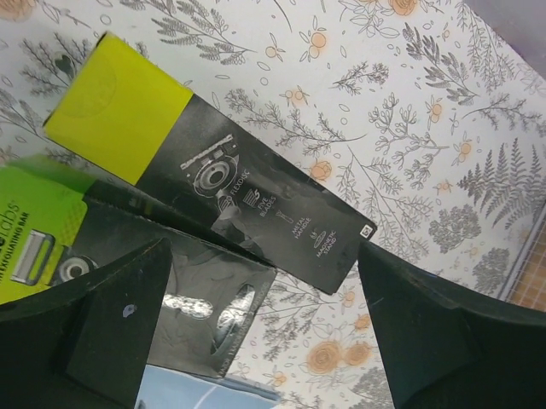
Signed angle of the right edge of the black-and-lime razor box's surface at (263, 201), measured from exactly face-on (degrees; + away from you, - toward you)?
20
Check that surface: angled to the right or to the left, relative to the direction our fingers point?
Right
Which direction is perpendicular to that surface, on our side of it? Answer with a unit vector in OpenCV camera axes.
x=0.36, y=0.25, z=-0.90
